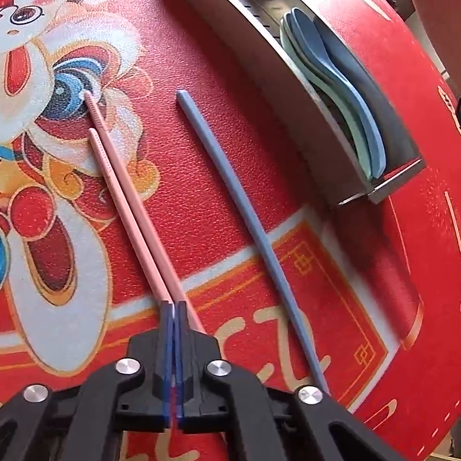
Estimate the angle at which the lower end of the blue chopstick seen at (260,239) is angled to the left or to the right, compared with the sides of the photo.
Right by 26°.
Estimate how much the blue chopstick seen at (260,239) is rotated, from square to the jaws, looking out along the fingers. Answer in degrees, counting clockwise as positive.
-28
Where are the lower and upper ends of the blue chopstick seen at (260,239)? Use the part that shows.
(325,395) and (179,90)
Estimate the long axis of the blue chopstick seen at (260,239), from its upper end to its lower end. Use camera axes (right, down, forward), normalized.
x=0.44, y=0.90, z=-0.03
